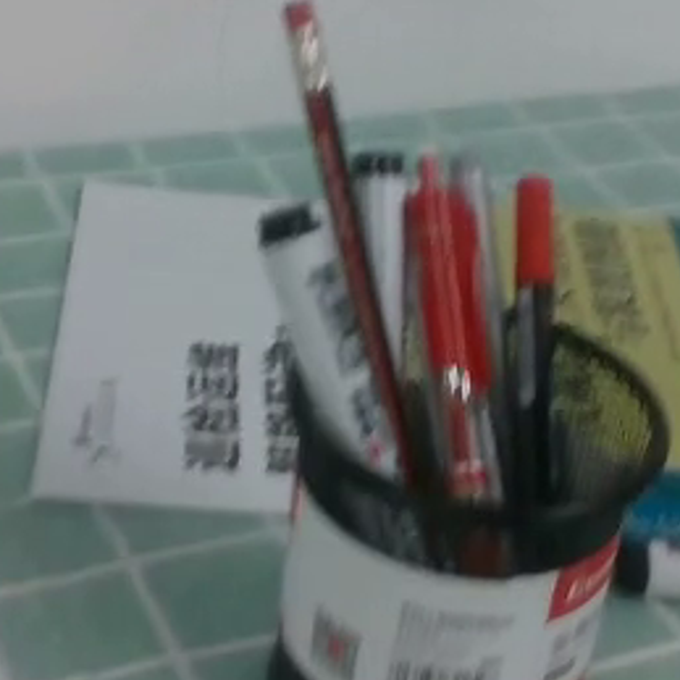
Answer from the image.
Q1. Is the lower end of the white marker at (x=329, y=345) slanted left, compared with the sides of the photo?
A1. No.

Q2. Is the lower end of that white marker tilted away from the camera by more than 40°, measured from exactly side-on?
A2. No.

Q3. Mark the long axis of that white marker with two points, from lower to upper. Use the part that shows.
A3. (x=378, y=482) and (x=279, y=208)

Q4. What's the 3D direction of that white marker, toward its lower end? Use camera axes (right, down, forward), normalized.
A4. x=0.32, y=0.89, z=0.33

